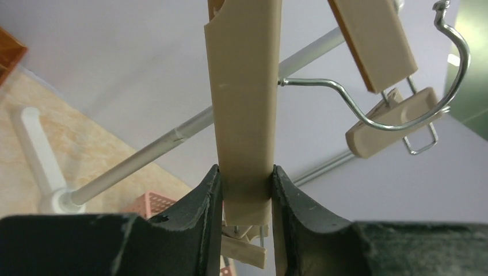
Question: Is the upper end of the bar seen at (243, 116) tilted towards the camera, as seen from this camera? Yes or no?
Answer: yes

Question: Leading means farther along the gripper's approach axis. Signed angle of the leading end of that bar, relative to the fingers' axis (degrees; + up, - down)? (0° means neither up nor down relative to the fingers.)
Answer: 71

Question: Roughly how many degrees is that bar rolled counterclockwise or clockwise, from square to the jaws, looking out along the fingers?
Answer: counterclockwise by 1 deg

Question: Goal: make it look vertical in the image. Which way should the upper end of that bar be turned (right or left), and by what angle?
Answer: turn it right by 2 deg

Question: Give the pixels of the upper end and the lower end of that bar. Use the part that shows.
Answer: (239, 0) and (247, 225)

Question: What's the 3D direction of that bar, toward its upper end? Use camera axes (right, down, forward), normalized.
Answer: [-0.03, -0.86, -0.51]

